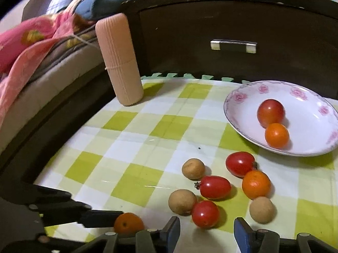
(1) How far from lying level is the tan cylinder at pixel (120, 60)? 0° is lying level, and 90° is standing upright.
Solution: 87 degrees
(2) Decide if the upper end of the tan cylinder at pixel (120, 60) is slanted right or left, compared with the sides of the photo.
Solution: left
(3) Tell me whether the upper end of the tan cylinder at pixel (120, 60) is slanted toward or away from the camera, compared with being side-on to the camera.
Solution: toward
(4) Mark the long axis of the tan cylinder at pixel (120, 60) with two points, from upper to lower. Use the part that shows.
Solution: (109, 16) and (132, 104)
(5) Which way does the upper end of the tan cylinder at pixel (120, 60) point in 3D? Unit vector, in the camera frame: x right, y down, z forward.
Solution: x=-0.16, y=-0.76, z=-0.63
